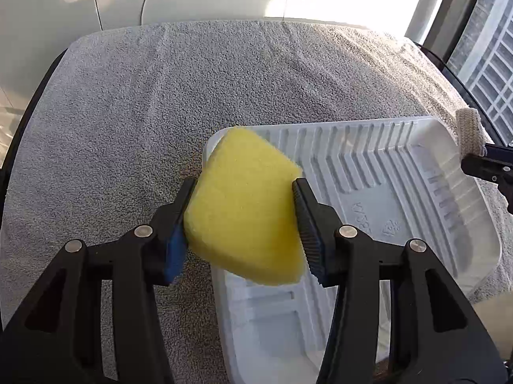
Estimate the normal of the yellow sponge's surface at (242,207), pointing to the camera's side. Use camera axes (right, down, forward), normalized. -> (0.41, -0.40, -0.82)
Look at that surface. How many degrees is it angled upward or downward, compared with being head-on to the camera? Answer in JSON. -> {"direction": "up", "degrees": 22}
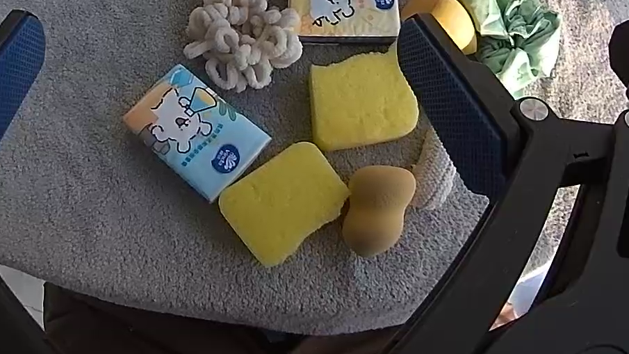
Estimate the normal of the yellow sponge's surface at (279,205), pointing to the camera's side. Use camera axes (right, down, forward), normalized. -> (0.15, -0.02, -0.99)
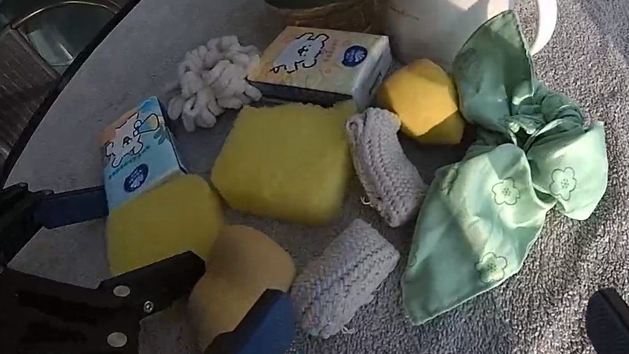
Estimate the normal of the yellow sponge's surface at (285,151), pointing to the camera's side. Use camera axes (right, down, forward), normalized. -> (-0.23, -0.52, -0.82)
